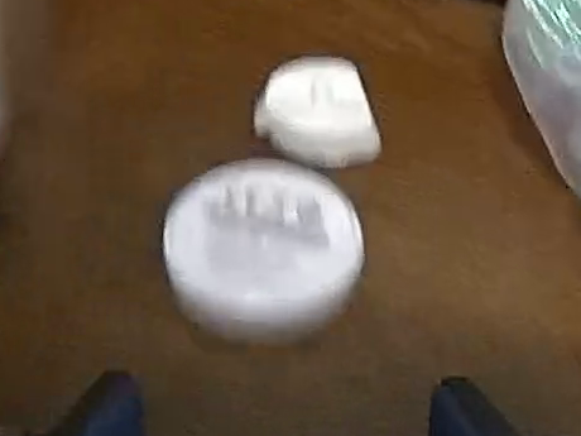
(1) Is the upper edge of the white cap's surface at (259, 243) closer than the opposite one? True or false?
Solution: False
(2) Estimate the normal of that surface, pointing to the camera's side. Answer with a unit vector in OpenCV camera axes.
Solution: (0.01, -0.63, -0.77)
